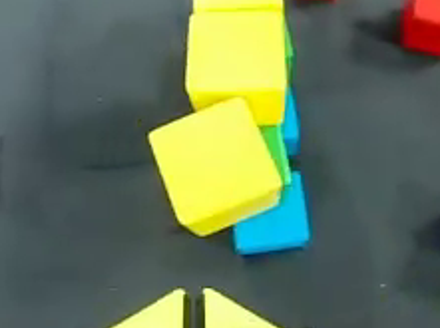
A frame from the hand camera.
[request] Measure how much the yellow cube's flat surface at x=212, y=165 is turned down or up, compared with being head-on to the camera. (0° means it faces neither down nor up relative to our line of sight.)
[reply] 14° up
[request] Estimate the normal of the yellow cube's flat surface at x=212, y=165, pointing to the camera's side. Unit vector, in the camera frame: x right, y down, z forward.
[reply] x=-0.07, y=-0.24, z=-0.97
